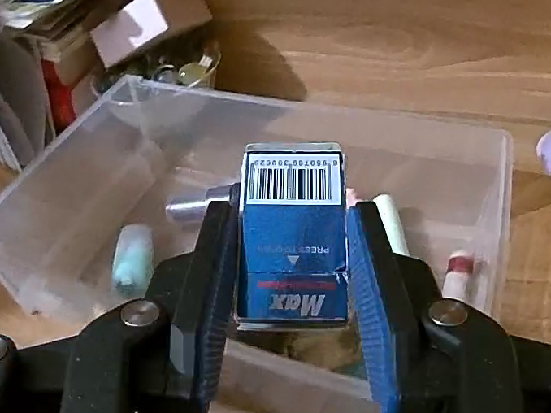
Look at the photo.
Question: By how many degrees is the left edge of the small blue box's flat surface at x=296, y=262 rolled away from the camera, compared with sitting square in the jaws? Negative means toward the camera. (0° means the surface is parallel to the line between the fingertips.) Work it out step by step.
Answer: Normal (right, down, forward): x=-0.03, y=-0.32, z=-0.95
Line between the fingertips: x=1.00, y=0.00, z=-0.02
Result: 1

